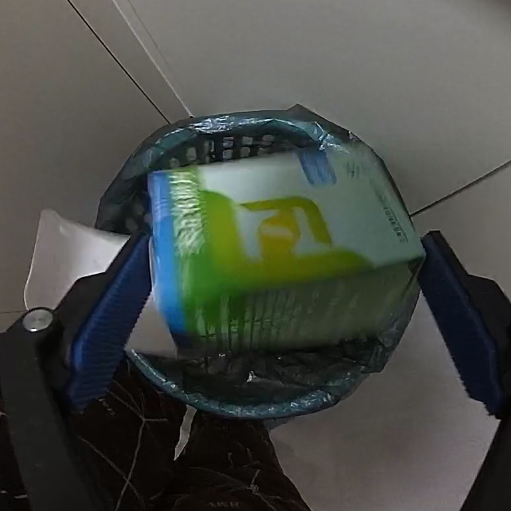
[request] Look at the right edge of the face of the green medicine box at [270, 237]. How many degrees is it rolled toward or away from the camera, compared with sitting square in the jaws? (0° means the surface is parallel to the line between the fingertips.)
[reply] 3° away
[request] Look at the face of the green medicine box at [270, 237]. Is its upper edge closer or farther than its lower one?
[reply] farther
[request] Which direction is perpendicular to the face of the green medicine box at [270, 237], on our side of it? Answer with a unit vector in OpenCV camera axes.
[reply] (-0.01, -0.39, -0.92)
